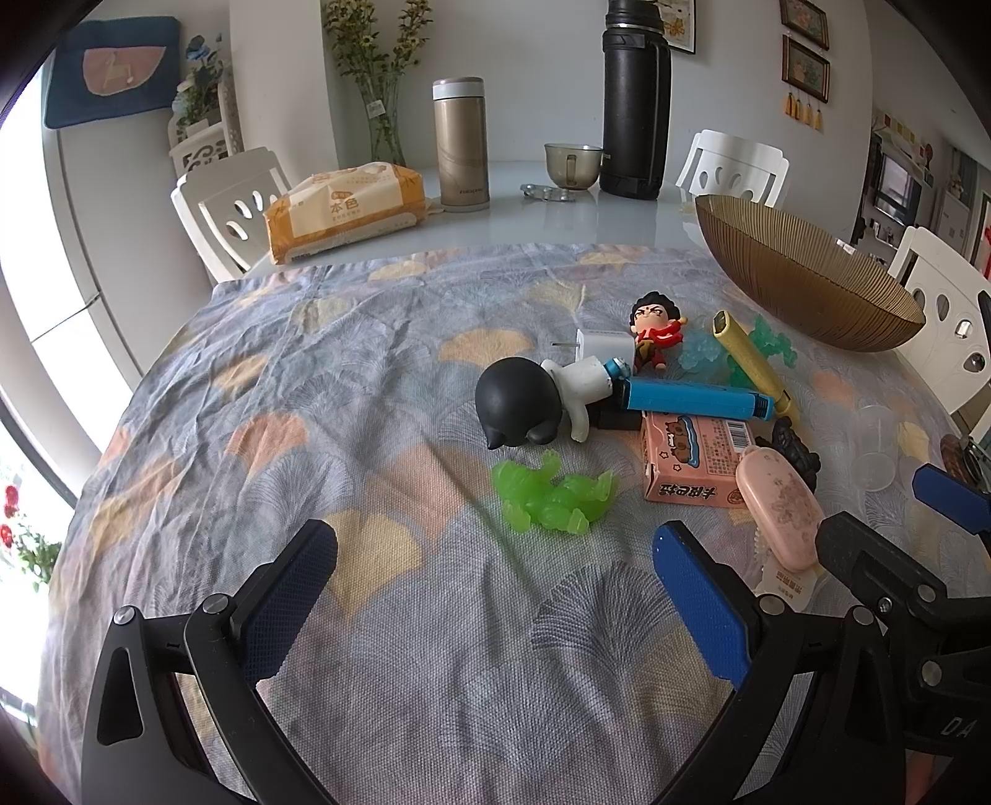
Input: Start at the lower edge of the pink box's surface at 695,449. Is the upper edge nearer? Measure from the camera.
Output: nope
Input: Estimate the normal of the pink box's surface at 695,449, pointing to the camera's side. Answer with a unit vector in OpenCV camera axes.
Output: [-0.04, -0.73, -0.69]
